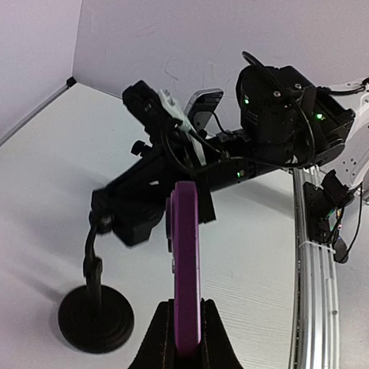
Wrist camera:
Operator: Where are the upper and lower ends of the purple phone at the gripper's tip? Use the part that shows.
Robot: x=183, y=182 and x=188, y=357
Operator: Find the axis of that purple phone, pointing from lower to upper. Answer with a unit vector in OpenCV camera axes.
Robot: x=-0.03, y=-0.86, z=0.51
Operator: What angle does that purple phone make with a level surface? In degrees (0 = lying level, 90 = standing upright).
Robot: 10 deg.
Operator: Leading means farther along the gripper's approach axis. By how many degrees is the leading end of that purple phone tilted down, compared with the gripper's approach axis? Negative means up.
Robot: -32
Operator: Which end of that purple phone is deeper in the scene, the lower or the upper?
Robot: Upper.
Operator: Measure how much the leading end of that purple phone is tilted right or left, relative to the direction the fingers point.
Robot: Left by 2 deg.
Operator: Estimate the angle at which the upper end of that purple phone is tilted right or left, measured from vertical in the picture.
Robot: Left by 2 deg.
